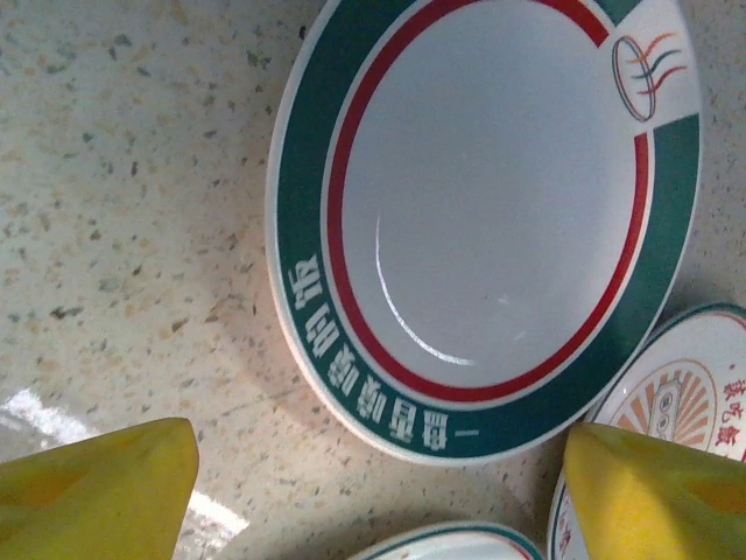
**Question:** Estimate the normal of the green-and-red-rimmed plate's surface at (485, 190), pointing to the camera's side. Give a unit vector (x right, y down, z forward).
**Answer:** x=0.45, y=0.23, z=-0.86

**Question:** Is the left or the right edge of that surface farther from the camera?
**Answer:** right

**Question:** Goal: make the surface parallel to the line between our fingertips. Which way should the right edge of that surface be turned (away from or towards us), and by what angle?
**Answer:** turn it towards us by 28 degrees

